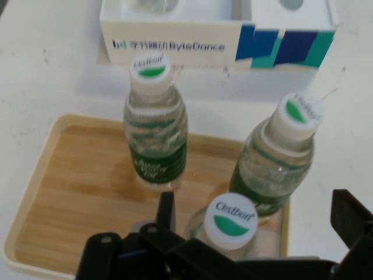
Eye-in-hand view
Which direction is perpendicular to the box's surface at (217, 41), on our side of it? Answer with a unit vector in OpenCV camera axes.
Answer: (-0.05, 0.88, -0.48)
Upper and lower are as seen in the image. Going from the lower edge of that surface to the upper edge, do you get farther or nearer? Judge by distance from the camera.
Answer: nearer
